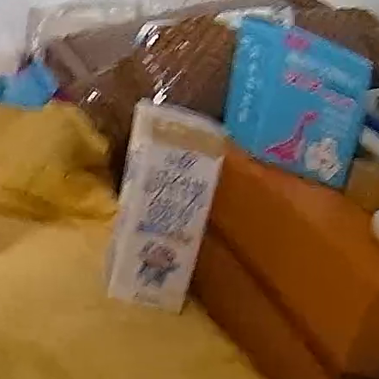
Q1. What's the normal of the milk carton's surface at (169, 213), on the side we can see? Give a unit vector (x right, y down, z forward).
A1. [0.15, 0.26, -0.95]

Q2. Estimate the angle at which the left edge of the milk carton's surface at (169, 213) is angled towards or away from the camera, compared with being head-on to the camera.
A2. 7 degrees towards

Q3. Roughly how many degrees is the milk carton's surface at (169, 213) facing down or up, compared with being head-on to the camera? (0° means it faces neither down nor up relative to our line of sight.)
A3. 18 degrees down

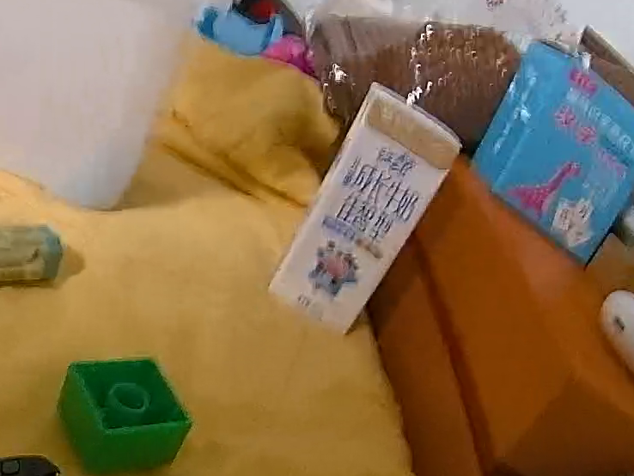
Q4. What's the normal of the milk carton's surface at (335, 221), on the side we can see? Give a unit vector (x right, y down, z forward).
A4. [-0.12, 0.30, -0.95]

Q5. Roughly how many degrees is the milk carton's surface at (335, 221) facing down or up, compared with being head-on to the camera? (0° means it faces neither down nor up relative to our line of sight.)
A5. 16 degrees down

